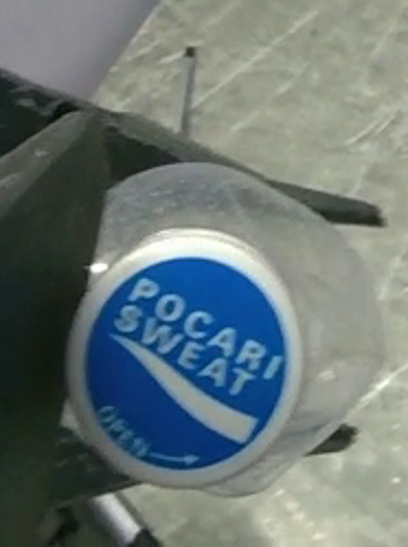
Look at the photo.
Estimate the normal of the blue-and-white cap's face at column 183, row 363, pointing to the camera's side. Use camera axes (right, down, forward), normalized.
x=0.00, y=0.07, z=-1.00

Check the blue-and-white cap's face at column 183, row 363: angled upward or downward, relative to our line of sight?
Downward.

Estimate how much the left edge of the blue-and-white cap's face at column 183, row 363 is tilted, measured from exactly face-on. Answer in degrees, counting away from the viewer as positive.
1

